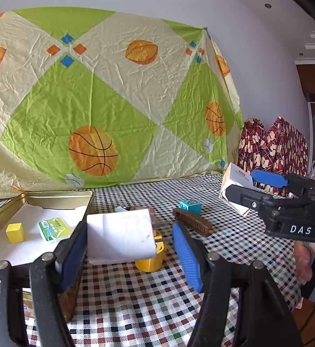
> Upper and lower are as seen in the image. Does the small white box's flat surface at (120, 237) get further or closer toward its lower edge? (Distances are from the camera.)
closer
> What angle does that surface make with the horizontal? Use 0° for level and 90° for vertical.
43 degrees
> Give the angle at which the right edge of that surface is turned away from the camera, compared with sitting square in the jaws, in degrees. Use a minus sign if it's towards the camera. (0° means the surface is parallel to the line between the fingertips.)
-1
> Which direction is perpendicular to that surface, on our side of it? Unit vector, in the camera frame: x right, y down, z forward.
(0.13, -0.57, -0.81)
